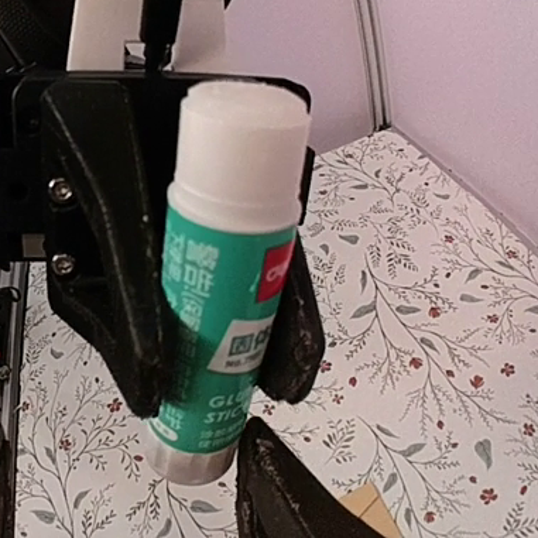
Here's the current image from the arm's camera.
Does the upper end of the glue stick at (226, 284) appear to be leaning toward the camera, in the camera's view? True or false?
true

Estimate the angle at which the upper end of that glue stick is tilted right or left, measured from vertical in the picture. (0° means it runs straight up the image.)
10 deg right

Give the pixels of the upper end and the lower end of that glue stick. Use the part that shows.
(252, 82) and (185, 485)

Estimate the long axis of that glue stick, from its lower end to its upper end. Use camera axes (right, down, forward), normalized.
(0.17, -0.86, -0.47)

